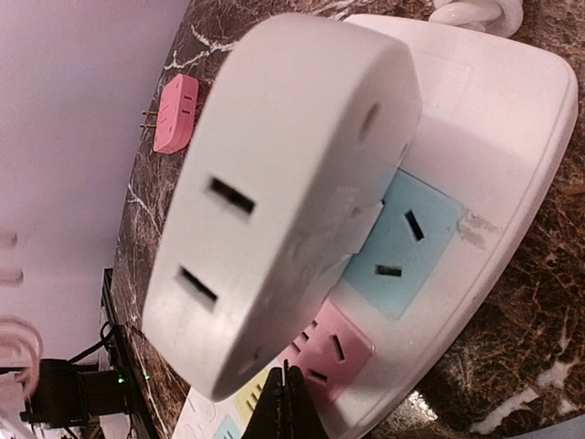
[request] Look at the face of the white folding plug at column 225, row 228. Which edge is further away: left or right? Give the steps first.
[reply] Normal (right, down, forward): (-0.44, 0.08, -0.90)
Result: The left edge.
